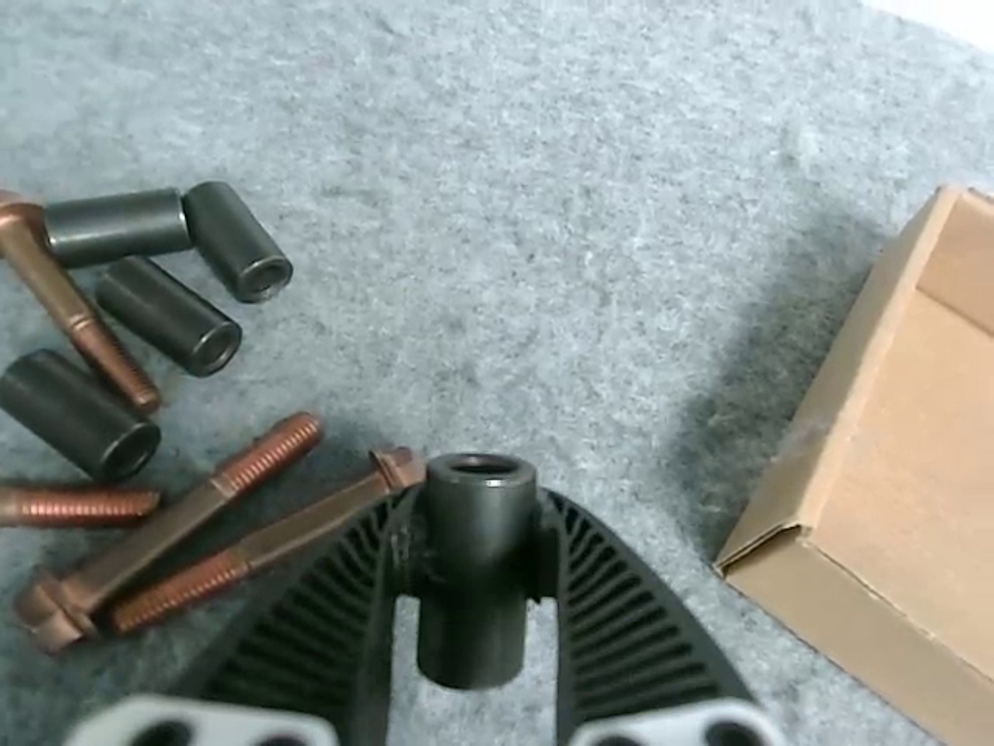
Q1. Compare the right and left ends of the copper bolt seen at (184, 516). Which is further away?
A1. the right end

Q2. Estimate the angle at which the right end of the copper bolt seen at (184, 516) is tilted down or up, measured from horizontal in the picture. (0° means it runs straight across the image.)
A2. up by 36°

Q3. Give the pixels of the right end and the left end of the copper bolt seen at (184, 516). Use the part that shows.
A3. (317, 420) and (26, 630)

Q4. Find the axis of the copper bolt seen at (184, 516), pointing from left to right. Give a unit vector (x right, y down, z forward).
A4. [0.63, -0.52, 0.57]

